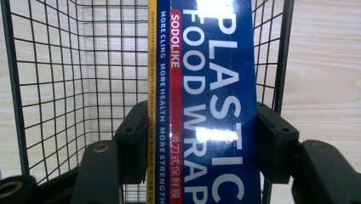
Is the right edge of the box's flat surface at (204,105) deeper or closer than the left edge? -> Deeper.
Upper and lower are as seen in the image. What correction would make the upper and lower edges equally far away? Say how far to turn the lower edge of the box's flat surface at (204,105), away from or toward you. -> Turn it 1 degree away from me.
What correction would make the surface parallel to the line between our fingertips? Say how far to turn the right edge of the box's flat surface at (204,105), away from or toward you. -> Turn it 6 degrees toward me.
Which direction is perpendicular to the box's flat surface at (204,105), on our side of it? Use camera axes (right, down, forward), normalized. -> (0.11, -0.04, -0.99)
